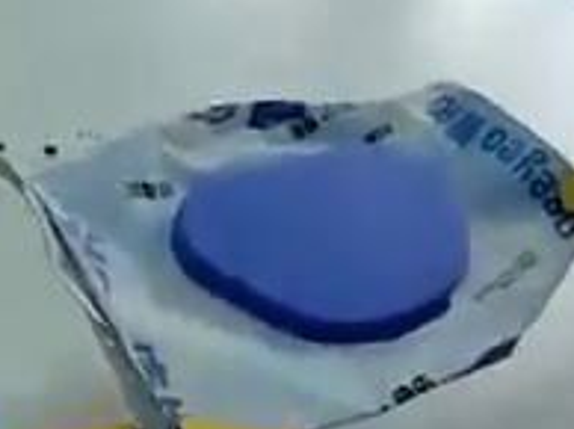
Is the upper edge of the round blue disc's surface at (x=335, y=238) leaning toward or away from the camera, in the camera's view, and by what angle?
43° away.
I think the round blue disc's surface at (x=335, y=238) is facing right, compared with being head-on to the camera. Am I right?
Yes.
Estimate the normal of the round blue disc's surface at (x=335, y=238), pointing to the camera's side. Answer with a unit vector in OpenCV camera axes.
(0.31, -0.66, -0.68)
